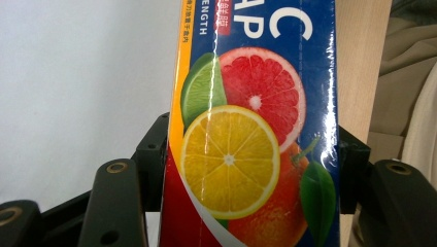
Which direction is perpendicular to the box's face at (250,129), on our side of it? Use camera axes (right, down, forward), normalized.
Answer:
(-0.06, -0.16, -0.98)
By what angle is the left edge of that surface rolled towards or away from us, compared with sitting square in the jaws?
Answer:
away by 3 deg
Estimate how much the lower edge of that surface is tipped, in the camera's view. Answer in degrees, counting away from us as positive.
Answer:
-8
